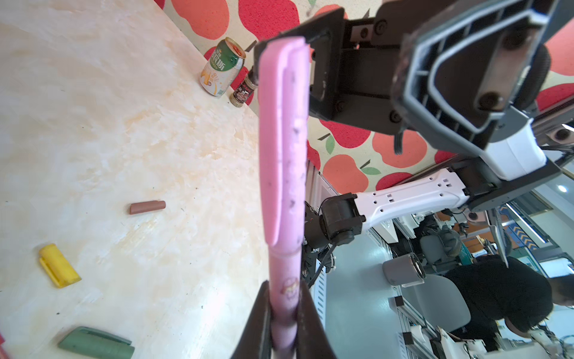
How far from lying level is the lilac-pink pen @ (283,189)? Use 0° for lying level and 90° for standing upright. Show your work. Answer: Ends: lower (284,357); upper (282,36)
Axis, upper to lower (right, down, forward): (0.00, 0.94, 0.34)
Up: (0.71, -0.48, -0.52)
Result: 39 degrees
